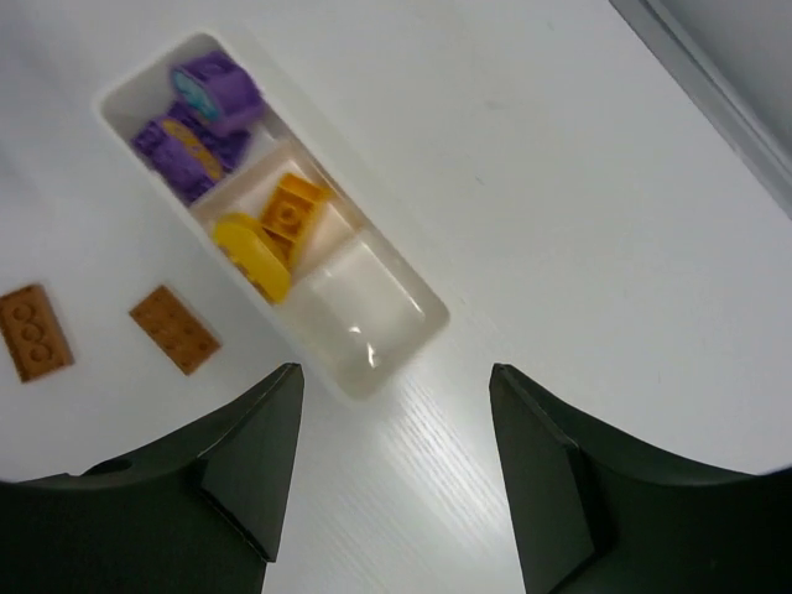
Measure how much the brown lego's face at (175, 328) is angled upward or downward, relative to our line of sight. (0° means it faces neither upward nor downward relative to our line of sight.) 4° up
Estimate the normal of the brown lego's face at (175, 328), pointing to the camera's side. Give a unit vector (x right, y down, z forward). [0.08, -0.13, -0.99]
